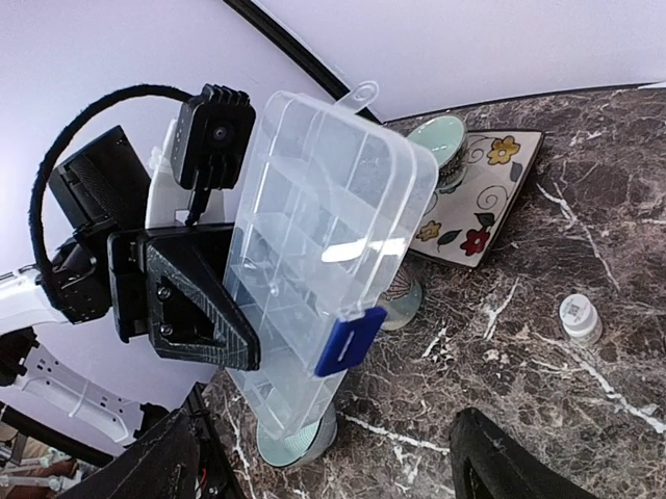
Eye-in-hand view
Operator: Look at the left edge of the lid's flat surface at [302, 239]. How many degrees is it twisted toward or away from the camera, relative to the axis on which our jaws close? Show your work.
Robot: Normal (right, down, forward): (-0.71, 0.09, -0.69)
Line between the fingertips: (1.00, -0.01, 0.02)
Result: 47° away
